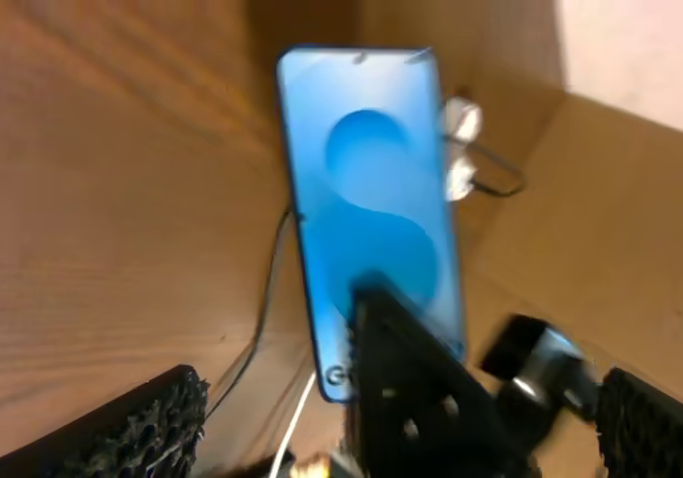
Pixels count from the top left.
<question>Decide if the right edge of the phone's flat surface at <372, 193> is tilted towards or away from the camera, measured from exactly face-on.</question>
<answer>away</answer>
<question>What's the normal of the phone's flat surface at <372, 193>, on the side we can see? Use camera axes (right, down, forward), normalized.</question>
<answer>(0.13, 0.10, -0.99)</answer>
